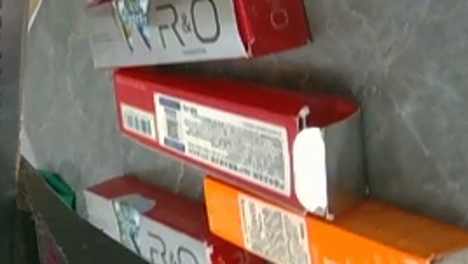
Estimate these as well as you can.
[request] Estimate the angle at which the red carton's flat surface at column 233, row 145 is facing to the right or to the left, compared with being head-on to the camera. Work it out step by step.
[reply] Normal (right, down, forward): x=-0.79, y=0.23, z=-0.57
Result: to the left by 55°
